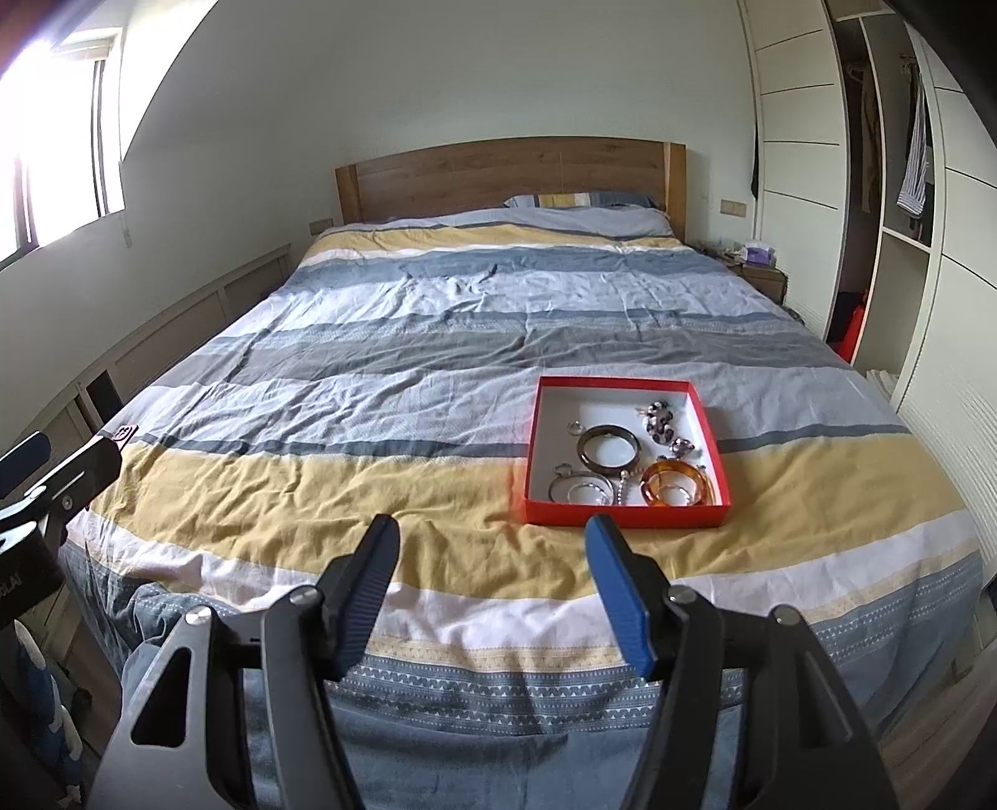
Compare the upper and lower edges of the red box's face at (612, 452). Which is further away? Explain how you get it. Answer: Normal (right, down, forward): [-0.08, -0.78, -0.61]
Result: Upper.
